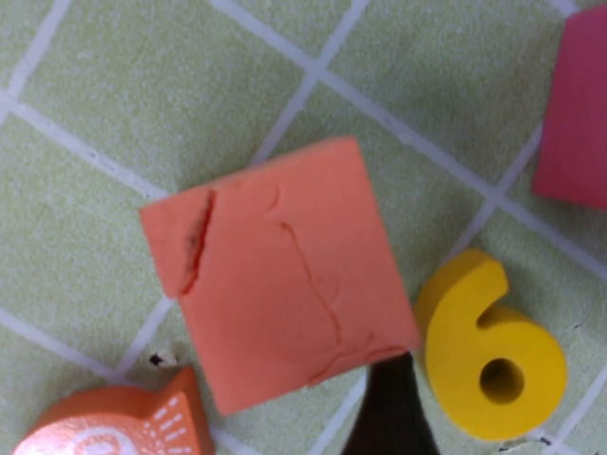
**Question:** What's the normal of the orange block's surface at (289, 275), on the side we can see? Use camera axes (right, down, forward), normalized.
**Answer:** (0.08, 0.07, -0.99)

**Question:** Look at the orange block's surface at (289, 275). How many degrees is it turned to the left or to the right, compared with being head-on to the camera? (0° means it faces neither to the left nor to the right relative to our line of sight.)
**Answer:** to the right by 3 deg

